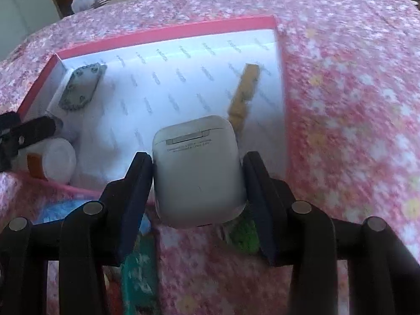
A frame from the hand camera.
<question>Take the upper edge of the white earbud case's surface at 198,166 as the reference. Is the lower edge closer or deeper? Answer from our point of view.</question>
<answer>closer</answer>
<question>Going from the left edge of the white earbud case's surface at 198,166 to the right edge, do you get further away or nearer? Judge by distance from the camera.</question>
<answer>nearer</answer>
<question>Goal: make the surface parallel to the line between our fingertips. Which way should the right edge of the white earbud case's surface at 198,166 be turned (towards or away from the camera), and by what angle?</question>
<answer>turn it away from the camera by 10°</answer>
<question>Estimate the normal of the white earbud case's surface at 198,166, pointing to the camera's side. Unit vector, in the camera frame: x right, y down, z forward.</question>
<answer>(-0.13, -0.31, -0.94)</answer>
